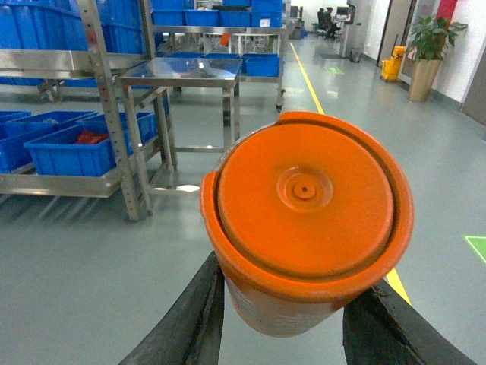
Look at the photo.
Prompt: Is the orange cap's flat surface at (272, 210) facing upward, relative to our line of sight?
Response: yes

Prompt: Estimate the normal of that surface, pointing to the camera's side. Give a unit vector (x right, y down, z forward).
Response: x=-0.02, y=-0.40, z=-0.91

